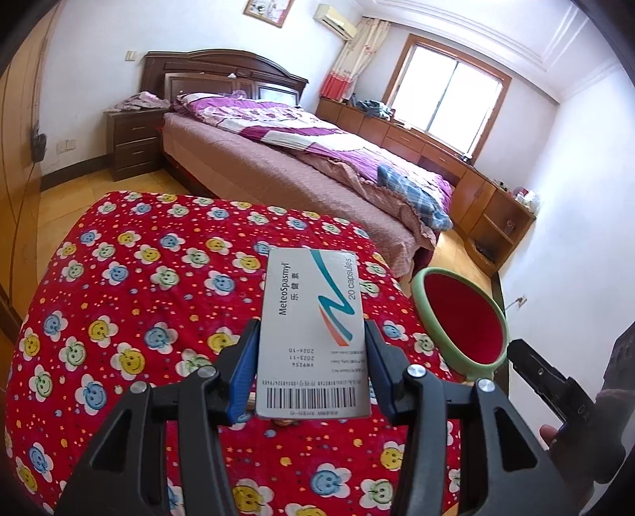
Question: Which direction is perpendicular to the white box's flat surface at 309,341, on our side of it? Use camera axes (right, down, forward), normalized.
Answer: x=0.12, y=-0.59, z=-0.80

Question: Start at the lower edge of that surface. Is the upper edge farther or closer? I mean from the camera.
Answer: farther

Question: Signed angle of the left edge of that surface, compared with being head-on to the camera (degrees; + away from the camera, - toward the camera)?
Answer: -6

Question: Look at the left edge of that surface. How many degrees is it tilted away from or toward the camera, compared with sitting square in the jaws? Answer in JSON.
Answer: {"direction": "toward", "degrees": 6}

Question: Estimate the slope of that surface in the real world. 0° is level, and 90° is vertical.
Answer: 18 degrees

